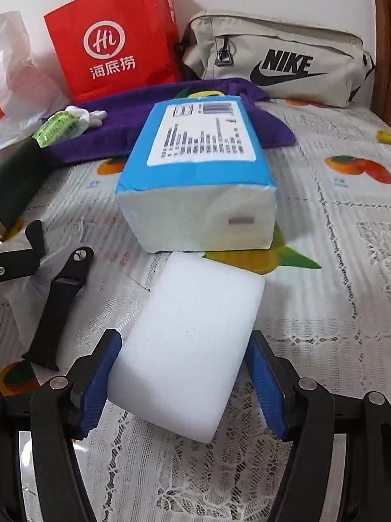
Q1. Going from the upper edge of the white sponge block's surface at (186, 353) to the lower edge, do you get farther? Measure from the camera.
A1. No

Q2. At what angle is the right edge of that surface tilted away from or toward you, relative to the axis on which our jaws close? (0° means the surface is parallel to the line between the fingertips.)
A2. Toward by 5°

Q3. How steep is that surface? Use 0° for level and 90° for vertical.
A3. 5°

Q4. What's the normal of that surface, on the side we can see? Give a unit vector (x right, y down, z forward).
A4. (-0.04, -0.56, -0.83)

